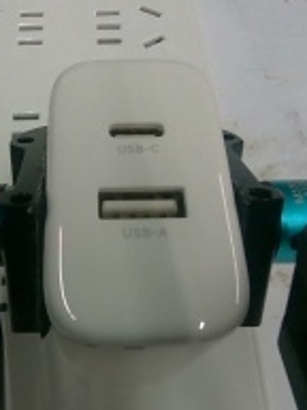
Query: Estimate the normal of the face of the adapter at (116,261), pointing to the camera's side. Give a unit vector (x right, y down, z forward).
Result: x=0.10, y=-0.42, z=-0.90
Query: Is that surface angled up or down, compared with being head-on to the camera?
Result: up
